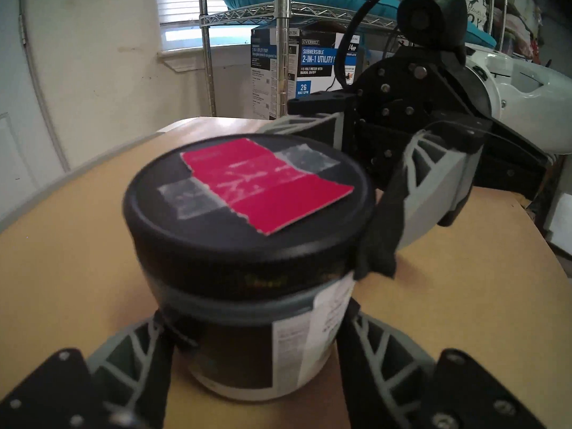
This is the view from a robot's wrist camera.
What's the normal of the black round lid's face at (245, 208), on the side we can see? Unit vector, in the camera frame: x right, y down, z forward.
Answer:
x=0.08, y=-0.79, z=-0.61
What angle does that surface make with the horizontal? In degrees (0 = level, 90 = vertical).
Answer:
4 degrees.
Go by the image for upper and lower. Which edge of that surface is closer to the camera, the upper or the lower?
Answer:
The lower edge.
